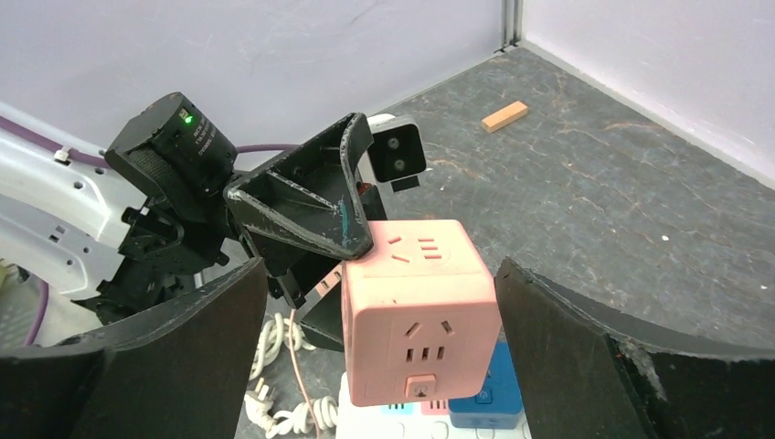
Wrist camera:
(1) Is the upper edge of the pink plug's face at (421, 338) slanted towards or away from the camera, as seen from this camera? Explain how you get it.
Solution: Normal (right, down, forward): [0.15, 0.49, -0.86]
Result: towards
